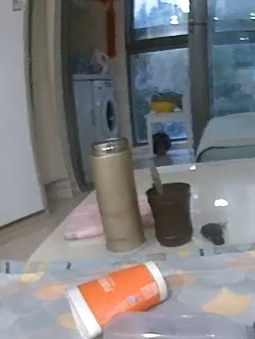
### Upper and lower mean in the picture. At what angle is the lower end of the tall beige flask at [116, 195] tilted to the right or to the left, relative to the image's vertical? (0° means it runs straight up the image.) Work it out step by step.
Ends: lower [124, 251]; upper [111, 138]
Result: to the right by 7 degrees

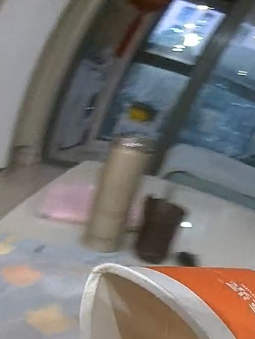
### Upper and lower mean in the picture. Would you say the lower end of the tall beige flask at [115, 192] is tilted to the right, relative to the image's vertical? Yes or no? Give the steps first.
Ends: lower [99, 251]; upper [136, 135]
Result: no

